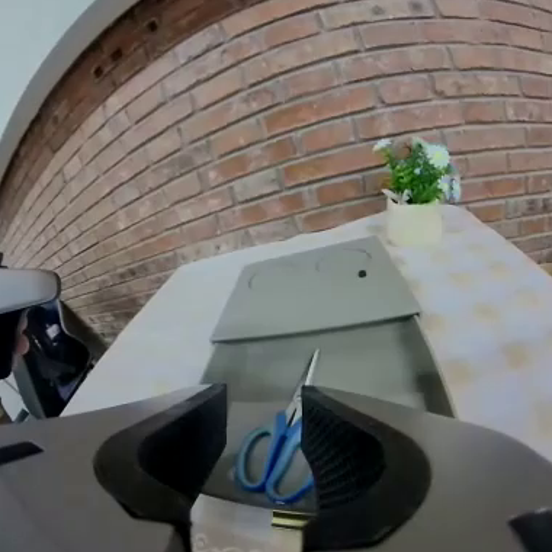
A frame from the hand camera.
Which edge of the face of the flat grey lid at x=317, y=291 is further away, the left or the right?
left

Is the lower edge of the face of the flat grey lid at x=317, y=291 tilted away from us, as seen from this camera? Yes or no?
no

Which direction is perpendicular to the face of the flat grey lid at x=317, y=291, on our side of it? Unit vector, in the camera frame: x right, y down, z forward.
x=-0.32, y=-0.81, z=-0.49

